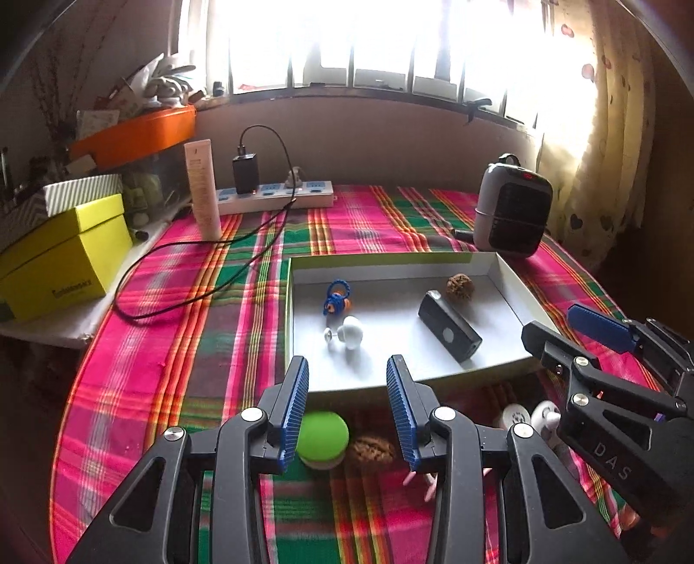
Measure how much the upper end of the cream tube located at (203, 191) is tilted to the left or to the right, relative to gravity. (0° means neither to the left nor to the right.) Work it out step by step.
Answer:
Ends: upper (197, 140); lower (212, 241)
Axis, lower to upper (right, down, forward): (0.04, -0.83, -0.55)
Up: (0.04, -0.78, -0.63)
Result: to the right by 3°
